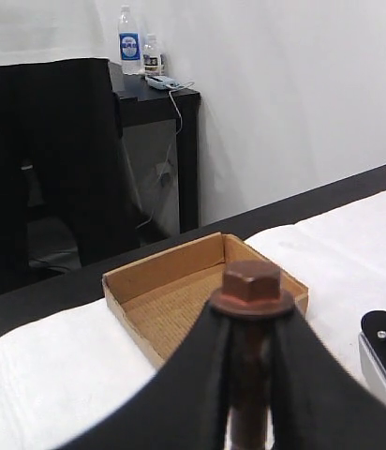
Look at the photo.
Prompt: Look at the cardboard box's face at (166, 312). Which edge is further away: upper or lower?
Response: the upper edge

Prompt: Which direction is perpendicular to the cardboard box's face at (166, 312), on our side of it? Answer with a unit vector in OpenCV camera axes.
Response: x=-0.04, y=-0.88, z=-0.48

